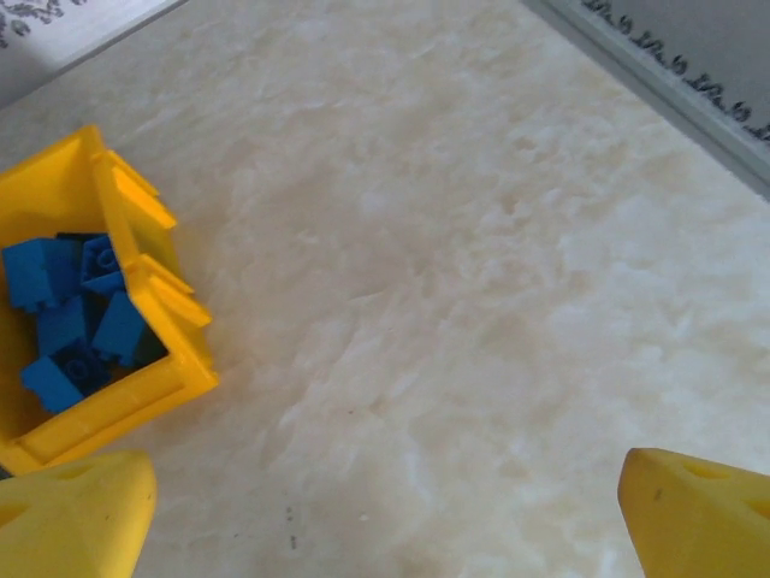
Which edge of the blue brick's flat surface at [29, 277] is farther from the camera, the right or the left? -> left
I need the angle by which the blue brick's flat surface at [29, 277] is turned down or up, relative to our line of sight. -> up by 1 degree
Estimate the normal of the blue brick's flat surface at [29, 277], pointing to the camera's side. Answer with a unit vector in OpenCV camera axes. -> x=-0.16, y=0.01, z=-0.99
